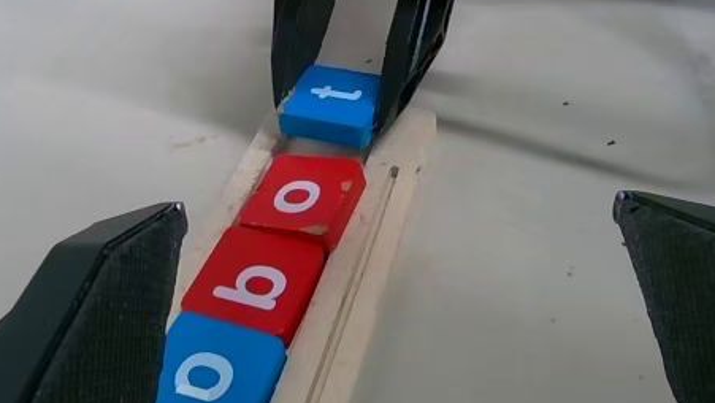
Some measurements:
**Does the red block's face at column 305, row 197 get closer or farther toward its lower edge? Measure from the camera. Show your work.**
Normal (right, down, forward): (-0.09, -0.71, -0.70)
Result: closer

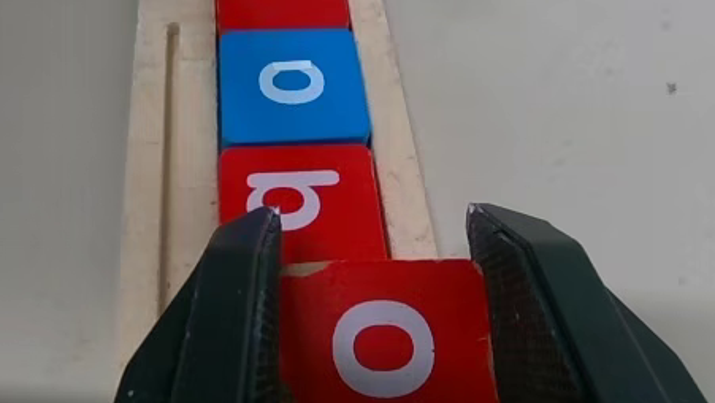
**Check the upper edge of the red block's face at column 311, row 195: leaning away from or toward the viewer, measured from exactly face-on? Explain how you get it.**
Normal (right, down, forward): (0.14, -0.46, -0.87)
Result: away

